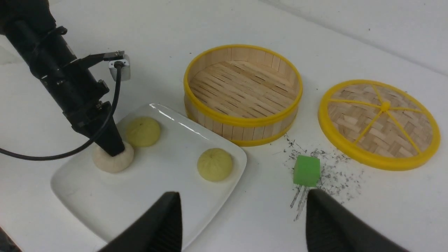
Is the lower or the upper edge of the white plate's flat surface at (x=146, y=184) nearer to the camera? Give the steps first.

Normal (right, down, forward): [0.04, -0.66, -0.75]
Result: The lower edge.

